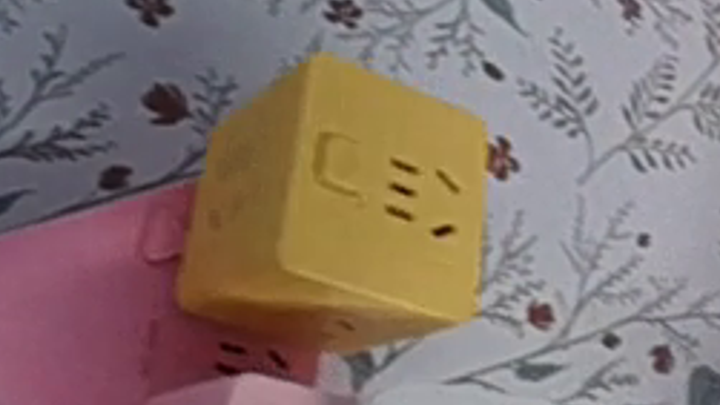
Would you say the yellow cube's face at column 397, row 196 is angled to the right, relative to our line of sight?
yes

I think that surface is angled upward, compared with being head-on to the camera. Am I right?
yes

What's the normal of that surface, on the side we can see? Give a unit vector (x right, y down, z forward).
[0.56, -0.26, -0.79]

